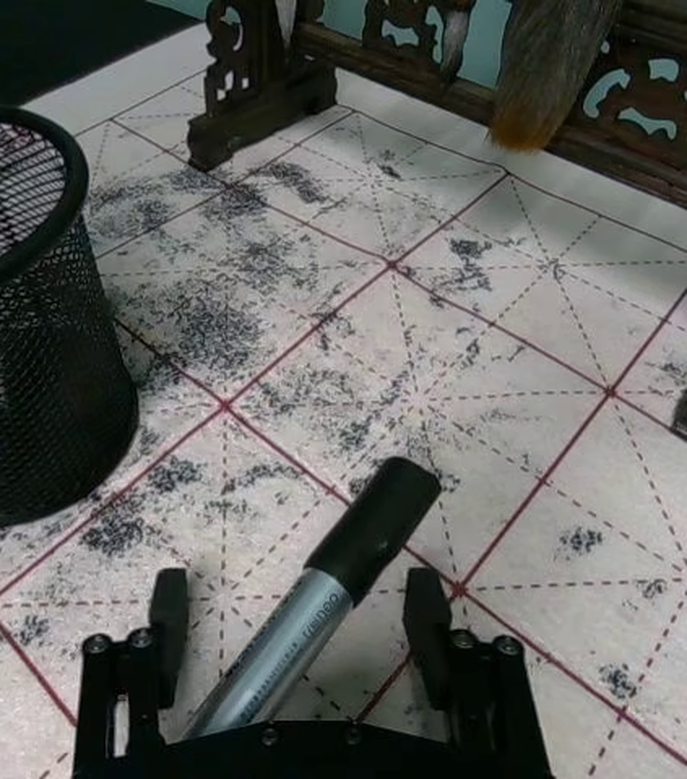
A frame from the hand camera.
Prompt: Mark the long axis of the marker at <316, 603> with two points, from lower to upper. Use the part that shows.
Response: <199, 753> and <421, 466>

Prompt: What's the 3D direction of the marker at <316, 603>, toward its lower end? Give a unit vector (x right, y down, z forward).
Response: [-0.58, 0.64, -0.51]

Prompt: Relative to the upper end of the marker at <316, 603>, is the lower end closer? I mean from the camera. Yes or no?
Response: Yes.

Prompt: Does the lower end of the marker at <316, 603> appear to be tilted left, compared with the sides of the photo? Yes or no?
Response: Yes.

